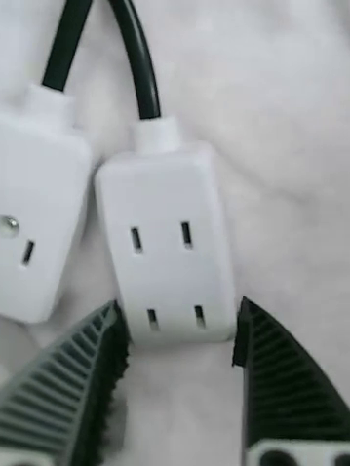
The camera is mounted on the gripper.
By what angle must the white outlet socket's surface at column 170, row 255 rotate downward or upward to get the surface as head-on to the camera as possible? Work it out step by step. Normal (right, down, forward): [-0.02, 0.37, -0.93]
Result: turn it 24 deg upward
